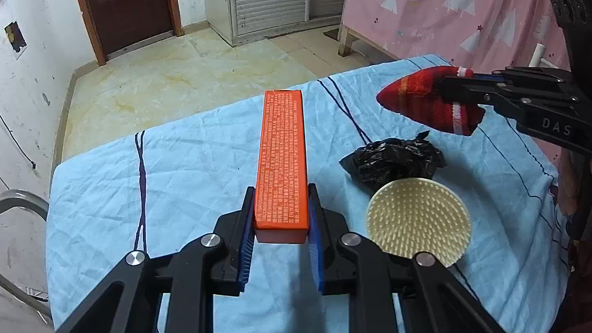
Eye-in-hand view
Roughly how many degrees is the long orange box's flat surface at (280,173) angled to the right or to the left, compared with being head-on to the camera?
left by 3°
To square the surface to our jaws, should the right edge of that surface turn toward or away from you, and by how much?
turn it away from me by 3°
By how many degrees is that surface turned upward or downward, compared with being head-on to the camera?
up by 33°
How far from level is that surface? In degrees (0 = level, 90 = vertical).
4°
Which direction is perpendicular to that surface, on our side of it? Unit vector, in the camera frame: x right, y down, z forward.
[0.01, -0.56, -0.83]
